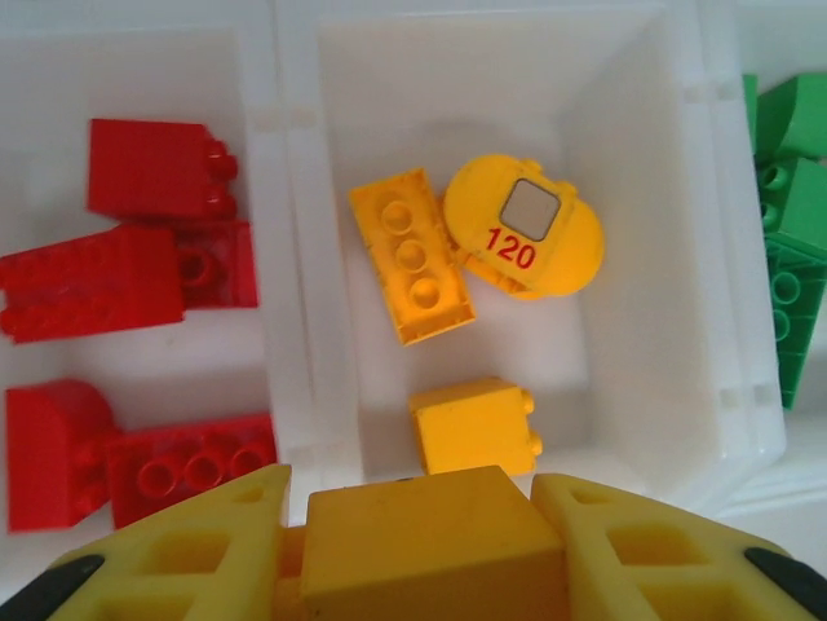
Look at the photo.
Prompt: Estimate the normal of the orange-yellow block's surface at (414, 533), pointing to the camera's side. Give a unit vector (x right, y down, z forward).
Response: x=-0.04, y=-0.98, z=-0.21

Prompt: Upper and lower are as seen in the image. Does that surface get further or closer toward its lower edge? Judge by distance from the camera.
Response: Closer.

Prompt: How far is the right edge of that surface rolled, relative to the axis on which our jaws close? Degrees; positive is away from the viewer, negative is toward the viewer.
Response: -1

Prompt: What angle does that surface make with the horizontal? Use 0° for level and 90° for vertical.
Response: 76°.

